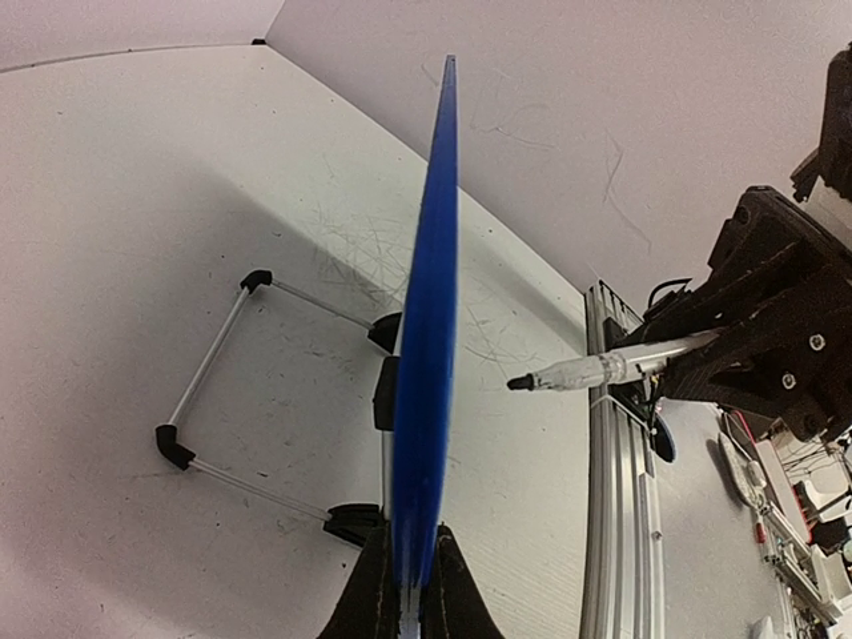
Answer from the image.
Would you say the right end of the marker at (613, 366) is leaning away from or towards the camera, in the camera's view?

away from the camera

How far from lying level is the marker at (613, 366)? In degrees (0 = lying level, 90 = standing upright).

33 deg

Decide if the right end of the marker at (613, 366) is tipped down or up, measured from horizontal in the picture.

up

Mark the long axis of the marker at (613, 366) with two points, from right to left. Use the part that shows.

(718, 339) and (508, 389)

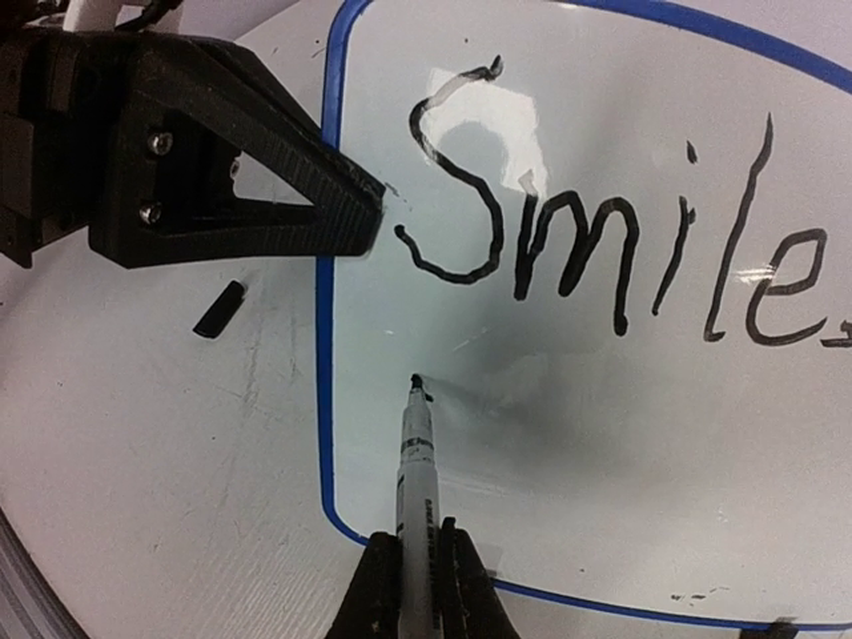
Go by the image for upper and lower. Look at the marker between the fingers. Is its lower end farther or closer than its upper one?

closer

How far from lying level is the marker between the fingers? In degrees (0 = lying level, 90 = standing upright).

31 deg

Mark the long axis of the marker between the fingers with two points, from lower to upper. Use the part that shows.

(417, 638) and (417, 374)

